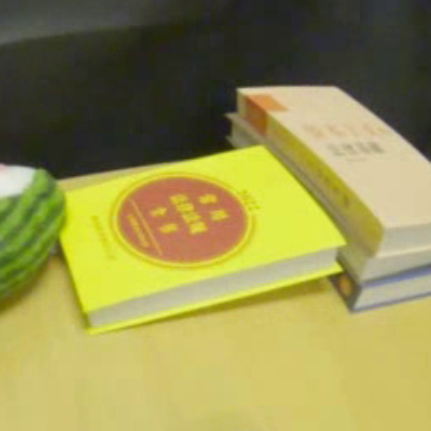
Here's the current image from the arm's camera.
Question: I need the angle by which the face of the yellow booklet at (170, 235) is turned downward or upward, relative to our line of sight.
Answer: 45° upward

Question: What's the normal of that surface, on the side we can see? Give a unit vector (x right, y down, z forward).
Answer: x=0.01, y=-0.74, z=-0.67

